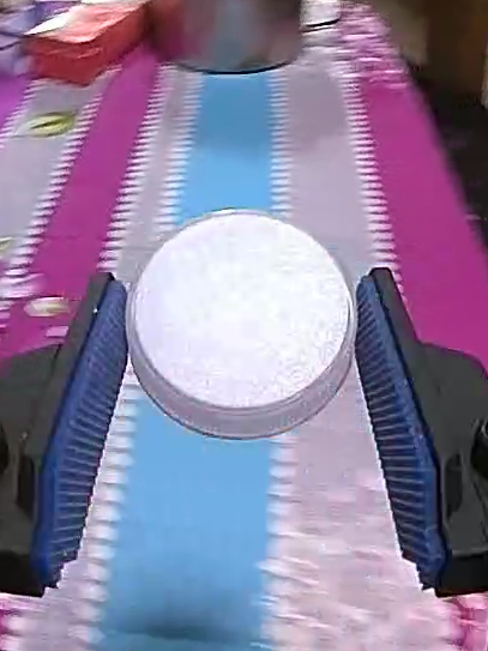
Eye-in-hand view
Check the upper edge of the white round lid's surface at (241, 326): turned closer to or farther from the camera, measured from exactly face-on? farther
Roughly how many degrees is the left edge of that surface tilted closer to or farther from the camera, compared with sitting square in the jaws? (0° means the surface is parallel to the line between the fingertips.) 1° farther
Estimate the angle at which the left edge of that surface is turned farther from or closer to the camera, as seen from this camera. 0°
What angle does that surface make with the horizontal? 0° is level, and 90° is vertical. 24°
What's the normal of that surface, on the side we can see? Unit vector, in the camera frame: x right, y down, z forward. x=0.00, y=-0.38, z=-0.93
